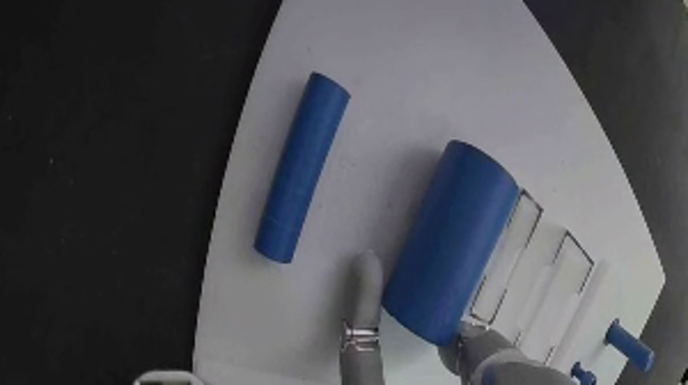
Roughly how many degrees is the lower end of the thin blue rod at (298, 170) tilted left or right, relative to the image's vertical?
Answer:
19° left.
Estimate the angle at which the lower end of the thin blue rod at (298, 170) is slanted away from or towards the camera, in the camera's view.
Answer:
2° away from the camera.
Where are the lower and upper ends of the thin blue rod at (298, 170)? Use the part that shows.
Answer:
(271, 260) and (332, 80)
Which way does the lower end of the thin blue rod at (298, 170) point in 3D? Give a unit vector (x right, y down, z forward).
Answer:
x=-0.41, y=0.91, z=0.04
